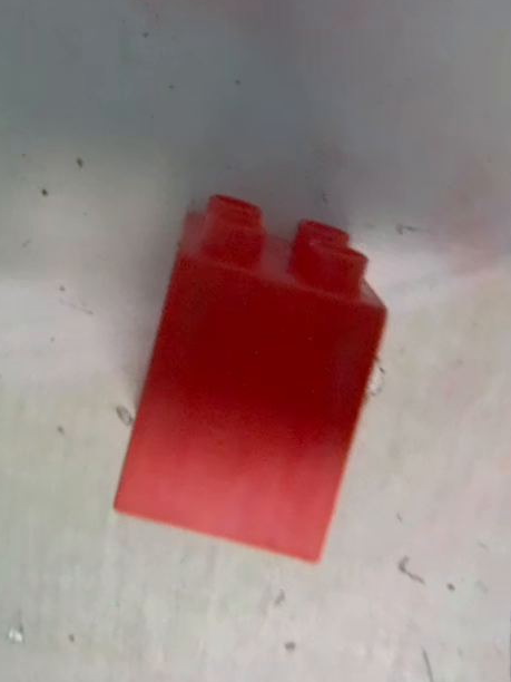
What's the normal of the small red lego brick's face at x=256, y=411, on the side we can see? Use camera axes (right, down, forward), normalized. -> [0.07, 0.31, -0.95]
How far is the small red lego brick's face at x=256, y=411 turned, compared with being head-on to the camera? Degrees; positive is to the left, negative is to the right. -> -4
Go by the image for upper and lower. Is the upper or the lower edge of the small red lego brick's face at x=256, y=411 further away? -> The lower edge
